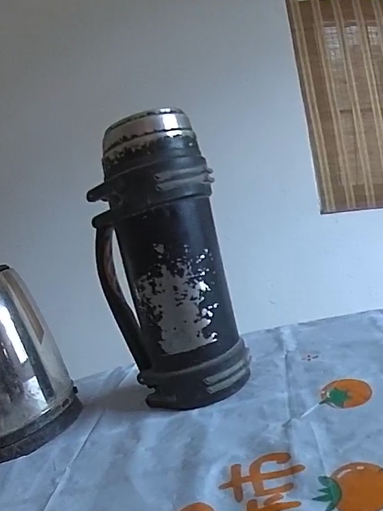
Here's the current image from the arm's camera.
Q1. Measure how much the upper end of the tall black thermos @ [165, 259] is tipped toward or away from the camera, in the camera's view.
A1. 4° toward the camera

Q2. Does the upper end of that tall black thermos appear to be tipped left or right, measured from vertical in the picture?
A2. Left

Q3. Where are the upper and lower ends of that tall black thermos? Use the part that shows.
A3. [144, 111] and [199, 408]

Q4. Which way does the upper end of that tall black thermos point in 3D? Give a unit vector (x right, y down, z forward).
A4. (-0.20, -0.98, -0.07)

